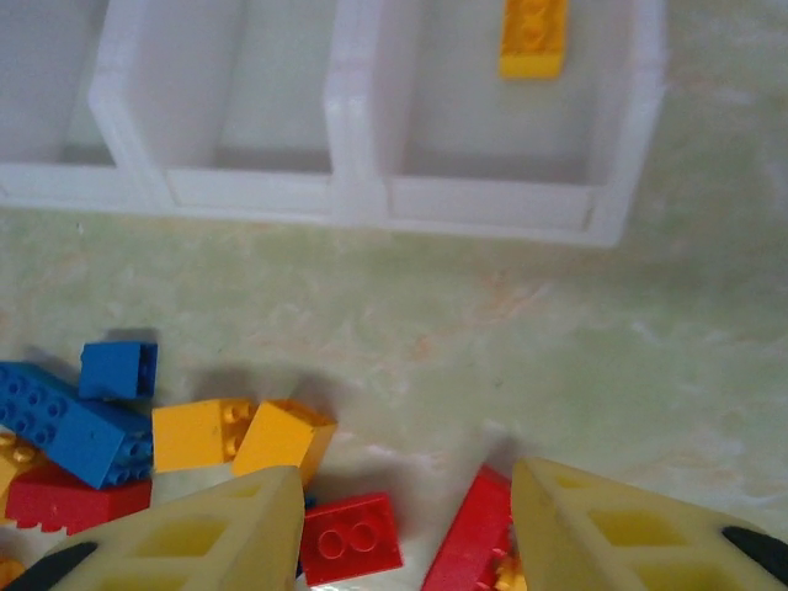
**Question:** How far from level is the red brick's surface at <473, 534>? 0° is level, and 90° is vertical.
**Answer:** 2 degrees

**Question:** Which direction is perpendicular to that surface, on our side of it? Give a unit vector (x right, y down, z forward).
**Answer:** x=-0.20, y=-0.18, z=-0.96

